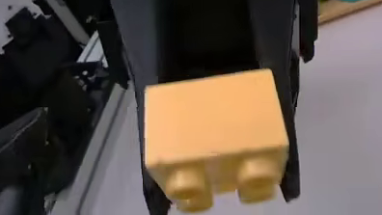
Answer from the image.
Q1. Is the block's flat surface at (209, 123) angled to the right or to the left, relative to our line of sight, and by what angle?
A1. 7 degrees left

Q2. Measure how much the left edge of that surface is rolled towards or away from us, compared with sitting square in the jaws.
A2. 4 degrees away

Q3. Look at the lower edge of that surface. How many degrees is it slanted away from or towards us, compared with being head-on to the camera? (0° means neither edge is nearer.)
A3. 21 degrees towards

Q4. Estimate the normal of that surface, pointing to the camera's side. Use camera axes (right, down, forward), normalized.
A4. x=-0.15, y=-0.39, z=-0.91

